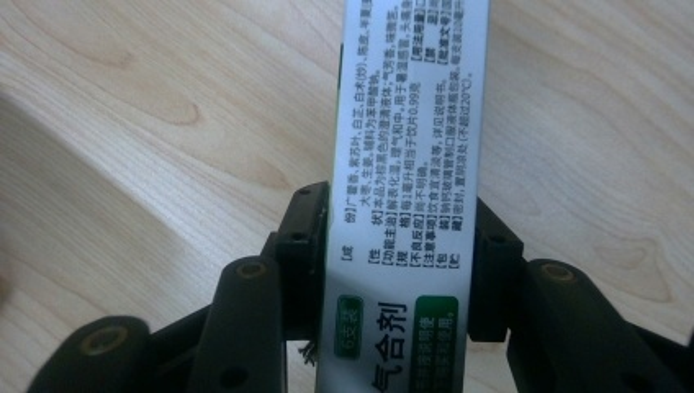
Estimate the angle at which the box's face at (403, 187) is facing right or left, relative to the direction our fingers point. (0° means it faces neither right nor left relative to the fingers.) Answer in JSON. {"direction": "left", "degrees": 2}
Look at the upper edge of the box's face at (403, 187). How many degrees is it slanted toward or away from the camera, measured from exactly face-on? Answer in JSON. {"direction": "none", "degrees": 0}
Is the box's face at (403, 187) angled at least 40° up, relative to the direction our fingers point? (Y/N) N
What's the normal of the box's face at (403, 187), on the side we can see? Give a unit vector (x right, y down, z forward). [-0.03, 0.03, -1.00]
